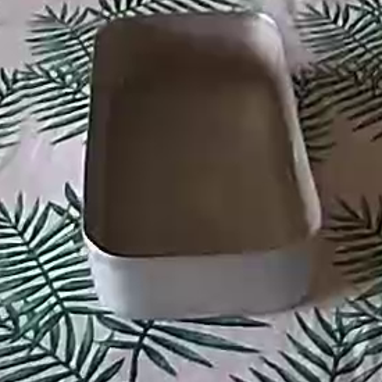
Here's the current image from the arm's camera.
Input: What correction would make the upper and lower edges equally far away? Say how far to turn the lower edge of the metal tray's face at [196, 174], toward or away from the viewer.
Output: Turn it 43° away from the viewer
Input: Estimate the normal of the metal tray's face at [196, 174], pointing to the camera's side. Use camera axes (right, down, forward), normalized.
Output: [-0.04, -0.67, -0.74]
